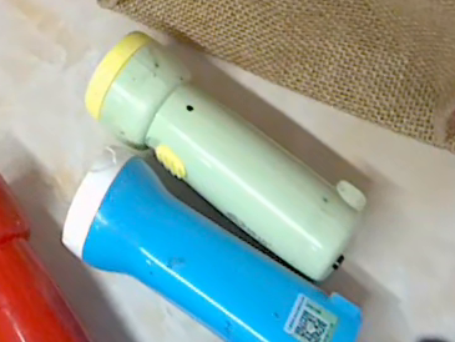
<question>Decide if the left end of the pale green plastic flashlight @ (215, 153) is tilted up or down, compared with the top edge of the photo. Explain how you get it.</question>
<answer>Ends: left (100, 61); right (344, 256)
Result: Up.</answer>
